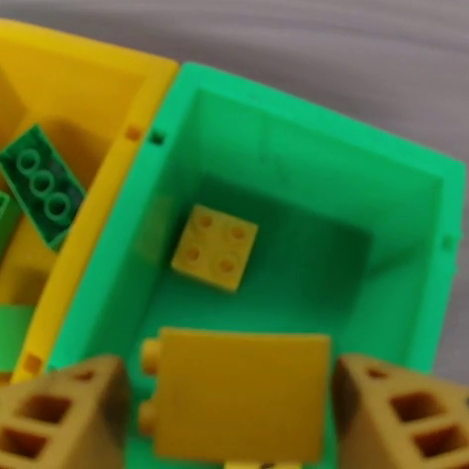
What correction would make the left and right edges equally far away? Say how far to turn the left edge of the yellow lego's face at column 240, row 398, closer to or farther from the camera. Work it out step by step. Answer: Normal (right, down, forward): x=-0.02, y=-0.20, z=-0.98
Result: Turn it 1 degree closer to the camera
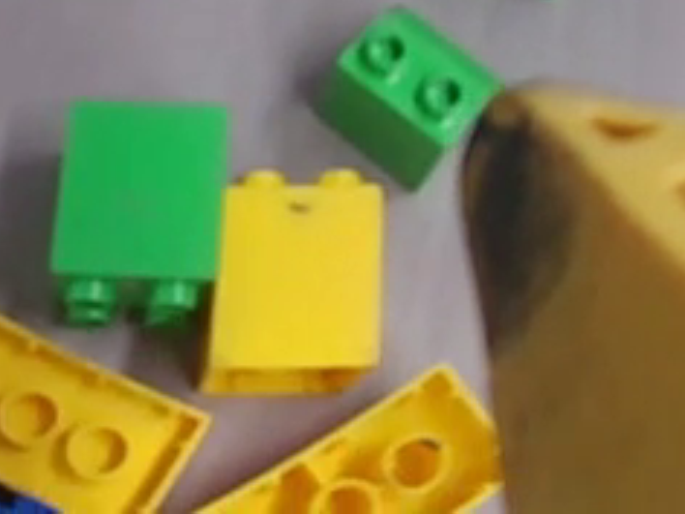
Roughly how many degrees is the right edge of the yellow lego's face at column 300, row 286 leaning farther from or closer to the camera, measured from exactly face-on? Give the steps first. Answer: Normal (right, down, forward): x=0.16, y=-0.27, z=-0.95
Result: 8 degrees farther
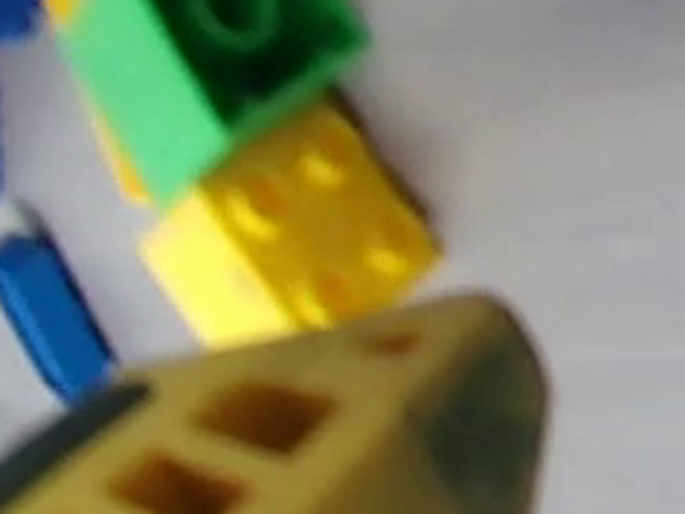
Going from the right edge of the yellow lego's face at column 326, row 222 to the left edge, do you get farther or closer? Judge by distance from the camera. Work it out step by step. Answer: Normal (right, down, forward): x=0.35, y=-0.09, z=-0.93
Result: Closer
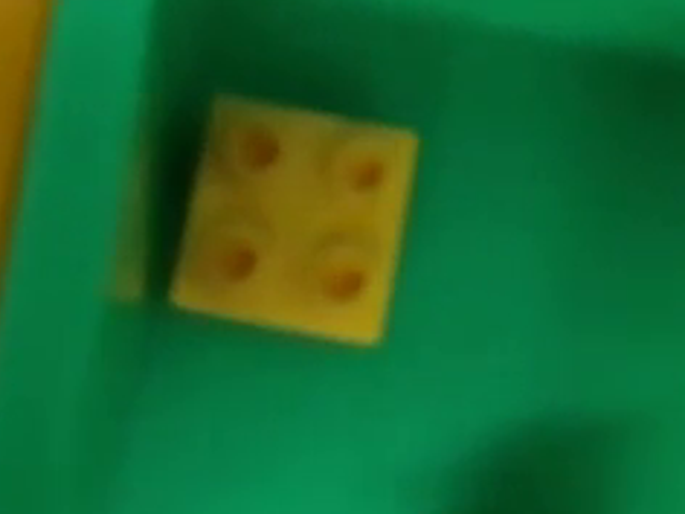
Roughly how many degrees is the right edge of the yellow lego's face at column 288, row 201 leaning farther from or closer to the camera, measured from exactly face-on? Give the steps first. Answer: Normal (right, down, forward): x=0.07, y=0.03, z=-1.00
Result: 2 degrees farther
